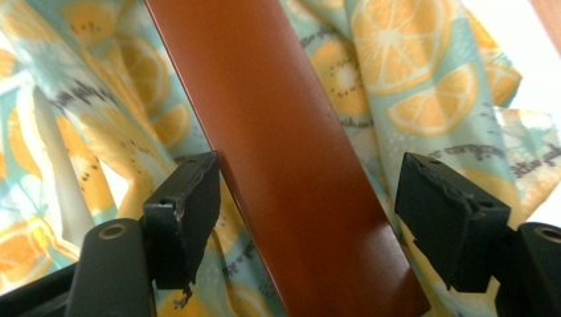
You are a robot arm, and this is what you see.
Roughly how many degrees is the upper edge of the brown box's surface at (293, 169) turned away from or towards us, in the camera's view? Away by 4°.
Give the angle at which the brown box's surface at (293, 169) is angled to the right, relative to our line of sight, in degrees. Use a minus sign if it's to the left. 7
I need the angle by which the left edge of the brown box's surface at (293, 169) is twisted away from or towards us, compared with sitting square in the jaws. Towards by 4°.
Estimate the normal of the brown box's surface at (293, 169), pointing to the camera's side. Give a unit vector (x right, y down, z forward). (0.08, -0.10, -0.99)
